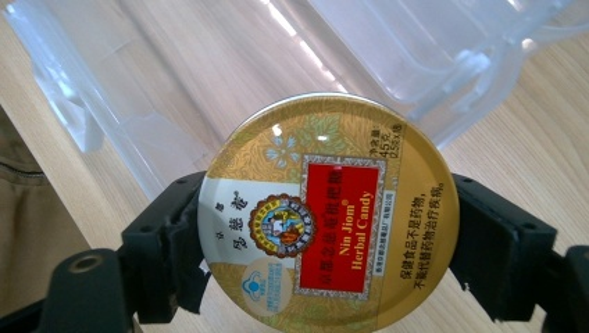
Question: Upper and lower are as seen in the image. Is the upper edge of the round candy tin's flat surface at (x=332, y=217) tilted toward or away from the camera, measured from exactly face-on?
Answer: Toward.

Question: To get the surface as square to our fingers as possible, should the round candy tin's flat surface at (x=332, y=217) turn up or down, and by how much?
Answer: Turn it down by 8°.

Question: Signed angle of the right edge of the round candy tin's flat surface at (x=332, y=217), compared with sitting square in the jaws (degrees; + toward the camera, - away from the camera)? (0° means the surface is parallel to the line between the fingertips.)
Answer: 4

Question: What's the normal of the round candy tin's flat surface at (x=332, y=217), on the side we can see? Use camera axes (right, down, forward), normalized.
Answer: x=-0.06, y=0.17, z=-0.98

